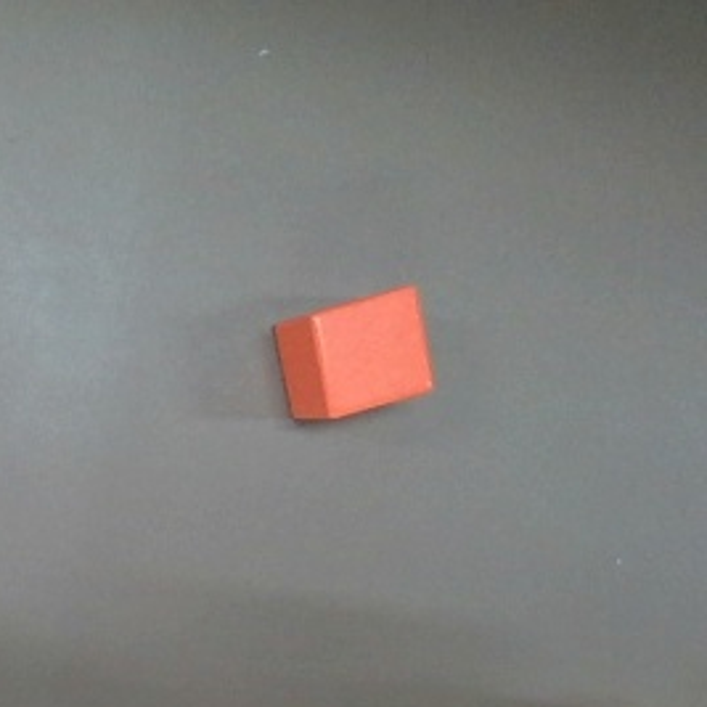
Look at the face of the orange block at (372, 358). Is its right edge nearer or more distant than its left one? More distant
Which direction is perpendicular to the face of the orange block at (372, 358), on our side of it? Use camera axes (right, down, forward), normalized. x=0.40, y=0.00, z=-0.92
